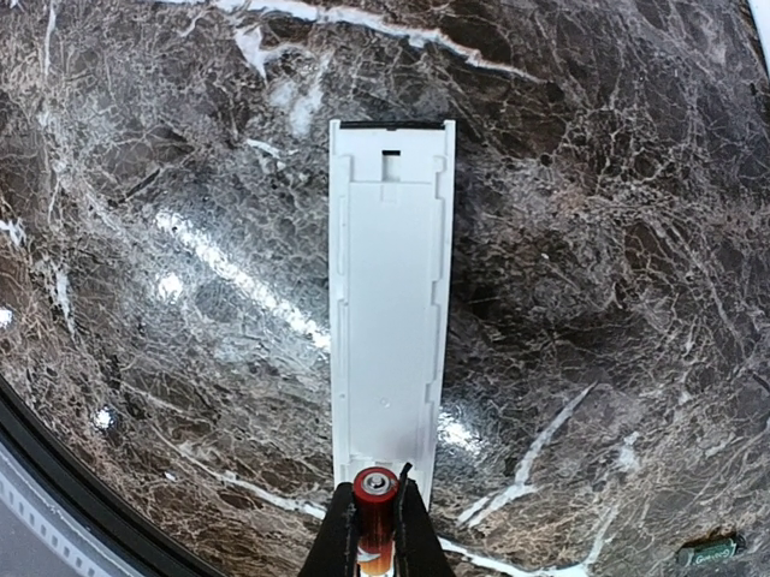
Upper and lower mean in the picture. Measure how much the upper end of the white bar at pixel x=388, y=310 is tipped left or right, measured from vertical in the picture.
3 deg right
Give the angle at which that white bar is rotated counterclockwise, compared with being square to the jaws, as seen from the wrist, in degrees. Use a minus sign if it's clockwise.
-2
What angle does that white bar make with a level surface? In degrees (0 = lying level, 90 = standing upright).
1 deg
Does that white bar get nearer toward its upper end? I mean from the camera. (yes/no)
yes
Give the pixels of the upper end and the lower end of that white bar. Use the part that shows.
x=396, y=118 and x=379, y=502
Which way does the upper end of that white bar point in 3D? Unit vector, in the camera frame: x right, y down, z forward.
(0.04, -0.97, -0.23)
